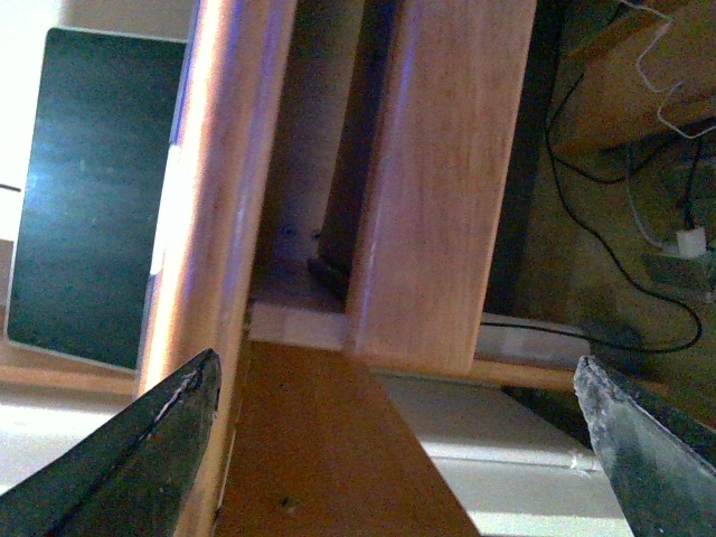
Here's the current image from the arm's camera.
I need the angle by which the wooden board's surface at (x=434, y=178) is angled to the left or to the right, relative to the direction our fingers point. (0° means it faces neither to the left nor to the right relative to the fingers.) 6 deg to the right
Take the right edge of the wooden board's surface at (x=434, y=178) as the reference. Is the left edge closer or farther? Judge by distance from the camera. Closer
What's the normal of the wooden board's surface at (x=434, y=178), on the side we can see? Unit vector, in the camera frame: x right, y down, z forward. x=0.12, y=0.08, z=-0.99
